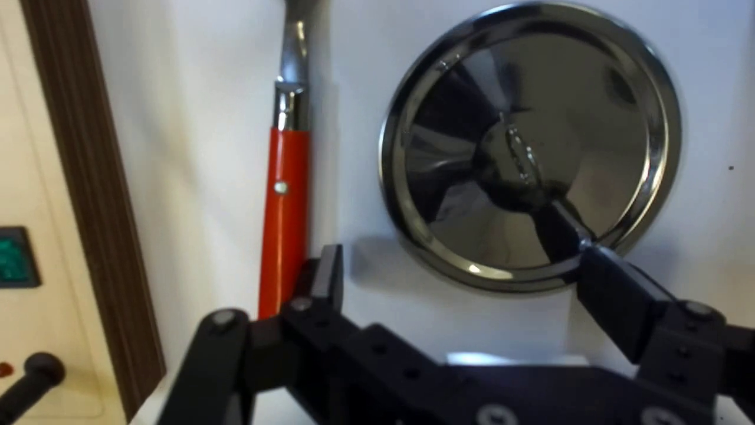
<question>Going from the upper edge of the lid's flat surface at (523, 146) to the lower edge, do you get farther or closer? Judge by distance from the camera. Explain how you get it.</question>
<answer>Normal (right, down, forward): (-0.07, 0.29, -0.95)
Result: farther</answer>
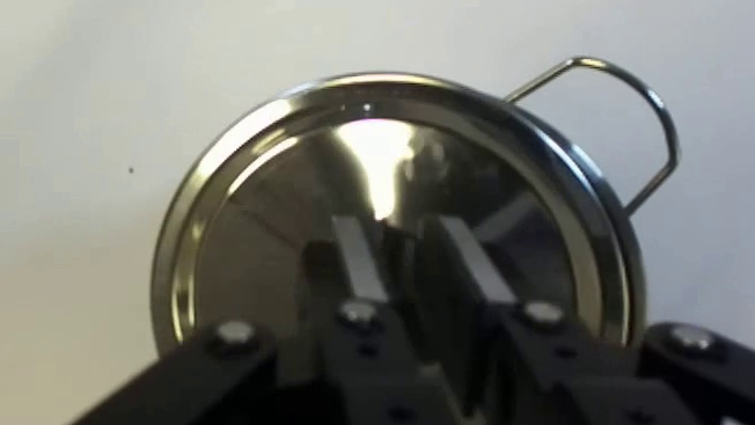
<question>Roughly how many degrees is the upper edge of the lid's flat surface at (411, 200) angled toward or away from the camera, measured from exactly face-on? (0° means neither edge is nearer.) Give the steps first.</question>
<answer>Normal (right, down, forward): (-0.04, 0.09, -0.99)
Result: toward by 4°</answer>
